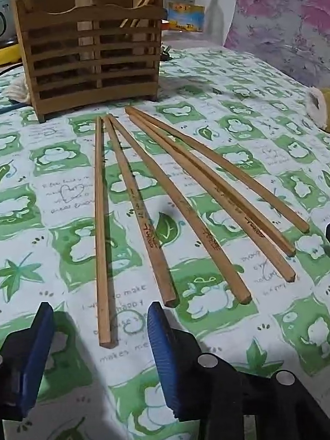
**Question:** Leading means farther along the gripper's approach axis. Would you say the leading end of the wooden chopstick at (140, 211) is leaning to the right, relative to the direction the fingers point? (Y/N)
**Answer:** N

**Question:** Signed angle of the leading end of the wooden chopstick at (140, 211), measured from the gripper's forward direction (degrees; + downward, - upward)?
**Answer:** -36

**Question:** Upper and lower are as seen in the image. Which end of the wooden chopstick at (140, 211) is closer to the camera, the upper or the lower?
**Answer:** the lower end

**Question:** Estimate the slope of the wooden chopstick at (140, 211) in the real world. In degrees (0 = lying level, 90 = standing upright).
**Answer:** 1 degree

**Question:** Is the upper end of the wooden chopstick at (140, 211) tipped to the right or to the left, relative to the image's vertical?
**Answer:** to the left

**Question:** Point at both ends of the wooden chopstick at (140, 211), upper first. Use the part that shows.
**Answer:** (104, 116) and (172, 307)

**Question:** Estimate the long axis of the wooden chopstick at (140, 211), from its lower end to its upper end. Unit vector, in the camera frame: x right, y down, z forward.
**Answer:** [-0.30, -0.73, 0.62]

